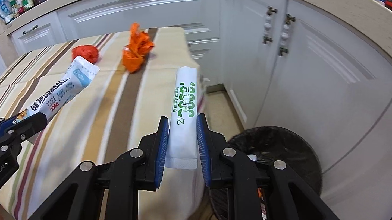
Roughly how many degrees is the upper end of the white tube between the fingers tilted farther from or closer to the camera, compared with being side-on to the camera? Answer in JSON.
{"direction": "farther", "degrees": 25}
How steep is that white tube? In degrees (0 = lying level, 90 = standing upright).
16°
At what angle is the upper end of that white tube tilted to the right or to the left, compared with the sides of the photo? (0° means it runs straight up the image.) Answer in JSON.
{"direction": "right", "degrees": 3}
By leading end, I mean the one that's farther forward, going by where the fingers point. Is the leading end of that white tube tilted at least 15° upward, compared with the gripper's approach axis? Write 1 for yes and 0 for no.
1
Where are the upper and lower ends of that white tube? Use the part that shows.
186,66 and 181,169
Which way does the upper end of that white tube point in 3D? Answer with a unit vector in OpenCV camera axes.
x=0.01, y=-0.90, z=0.43
